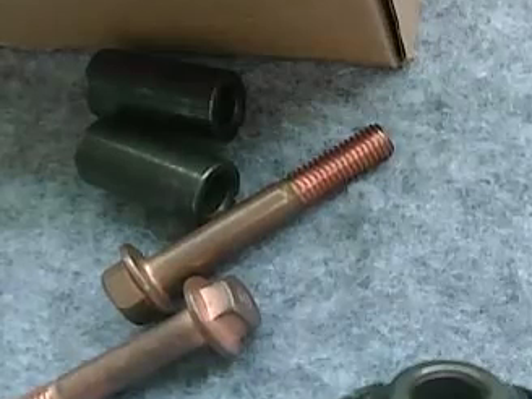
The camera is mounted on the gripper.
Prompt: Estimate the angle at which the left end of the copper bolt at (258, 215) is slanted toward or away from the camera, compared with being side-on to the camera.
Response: 1 degree toward

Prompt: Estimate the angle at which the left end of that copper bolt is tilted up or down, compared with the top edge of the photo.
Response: 31 degrees down

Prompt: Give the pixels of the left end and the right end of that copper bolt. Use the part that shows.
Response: (113, 302) and (389, 138)

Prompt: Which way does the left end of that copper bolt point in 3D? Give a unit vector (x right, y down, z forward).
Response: (-0.85, 0.53, -0.03)

